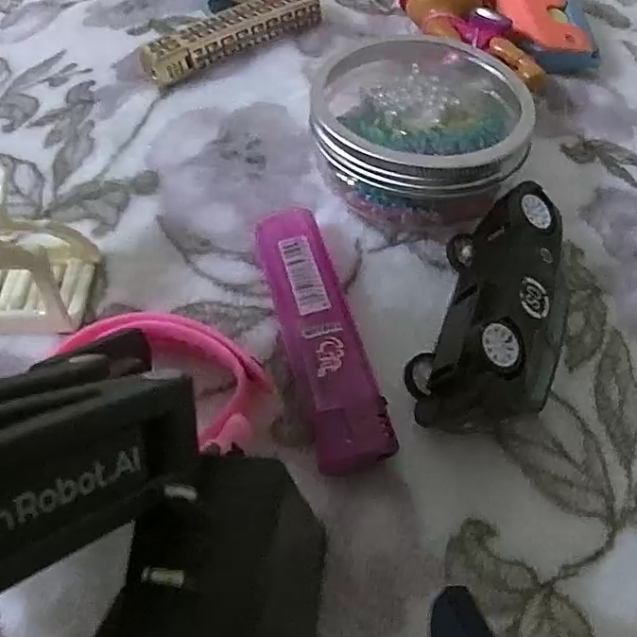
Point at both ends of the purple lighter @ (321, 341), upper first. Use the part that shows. (280, 212) and (359, 471)
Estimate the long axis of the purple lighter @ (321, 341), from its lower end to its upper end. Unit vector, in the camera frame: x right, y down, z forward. (-0.25, -0.83, 0.50)
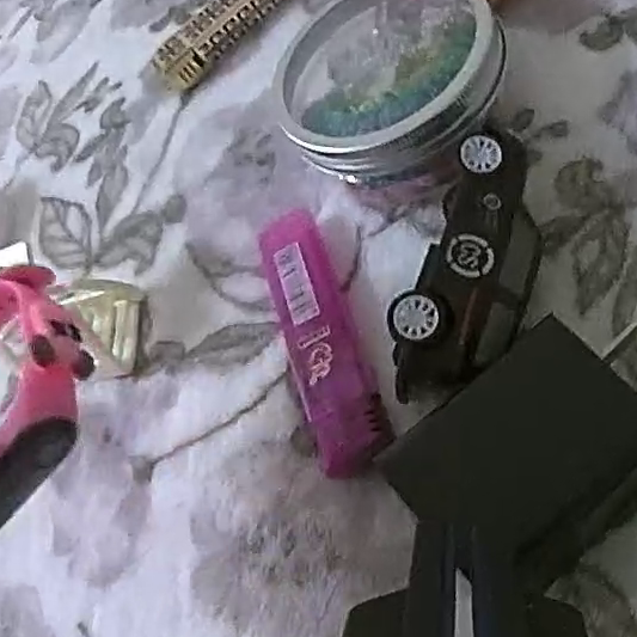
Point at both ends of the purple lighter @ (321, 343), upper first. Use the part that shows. (281, 214) and (364, 471)
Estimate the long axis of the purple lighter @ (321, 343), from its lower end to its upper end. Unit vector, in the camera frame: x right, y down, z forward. (-0.26, -0.80, 0.54)
